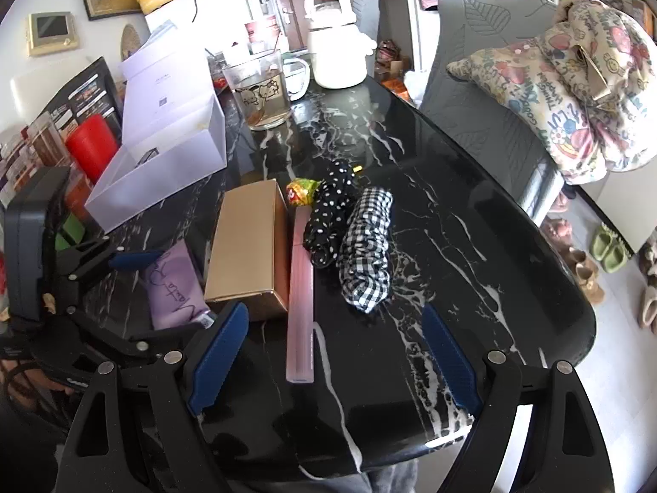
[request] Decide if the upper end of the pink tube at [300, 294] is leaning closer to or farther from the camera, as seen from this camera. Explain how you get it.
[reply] Ends: upper [301, 205]; lower [301, 383]
Axis, lower to upper (right, down, forward): (-0.05, -0.80, 0.60)
Result: farther
